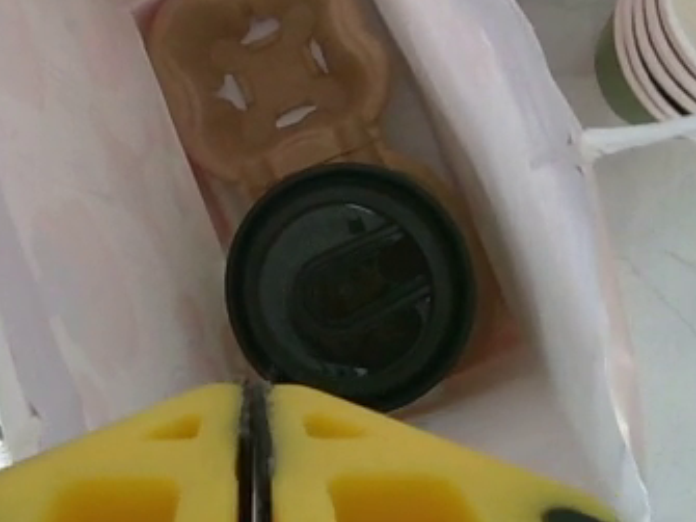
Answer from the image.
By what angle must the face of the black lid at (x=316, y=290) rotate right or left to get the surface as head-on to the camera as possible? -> turn it right by 7 deg
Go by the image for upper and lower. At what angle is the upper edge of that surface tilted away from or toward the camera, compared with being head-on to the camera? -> toward by 5 deg
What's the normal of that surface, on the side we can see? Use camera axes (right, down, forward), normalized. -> [-0.08, 0.06, -0.99]
